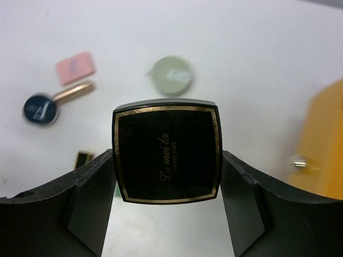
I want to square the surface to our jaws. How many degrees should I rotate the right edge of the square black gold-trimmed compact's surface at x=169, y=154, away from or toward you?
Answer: Turn it toward me by 1°
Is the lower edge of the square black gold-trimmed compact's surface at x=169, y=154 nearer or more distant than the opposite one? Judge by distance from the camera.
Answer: More distant
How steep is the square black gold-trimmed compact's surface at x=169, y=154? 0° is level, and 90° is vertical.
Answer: 24°
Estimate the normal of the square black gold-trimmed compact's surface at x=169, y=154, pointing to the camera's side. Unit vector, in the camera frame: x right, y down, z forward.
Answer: x=0.01, y=0.22, z=-0.97
